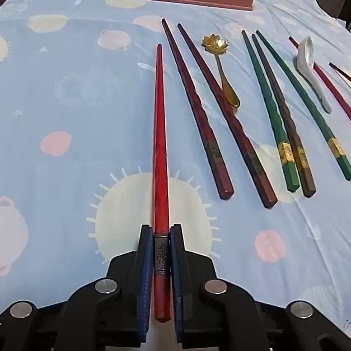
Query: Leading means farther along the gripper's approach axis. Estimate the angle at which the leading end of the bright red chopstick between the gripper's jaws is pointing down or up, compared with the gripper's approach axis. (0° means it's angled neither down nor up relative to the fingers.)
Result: up by 32 deg
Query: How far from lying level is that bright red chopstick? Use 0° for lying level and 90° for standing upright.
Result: 4 deg
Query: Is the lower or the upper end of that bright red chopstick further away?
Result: upper
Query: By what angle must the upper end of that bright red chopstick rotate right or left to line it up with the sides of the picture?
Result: turn it right by 1 deg
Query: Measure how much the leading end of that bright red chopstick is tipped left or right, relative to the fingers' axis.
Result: 0 deg
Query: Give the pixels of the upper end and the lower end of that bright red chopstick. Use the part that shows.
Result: (158, 44) and (162, 321)
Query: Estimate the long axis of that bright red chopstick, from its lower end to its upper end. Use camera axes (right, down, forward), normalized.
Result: x=-0.05, y=-0.77, z=0.63
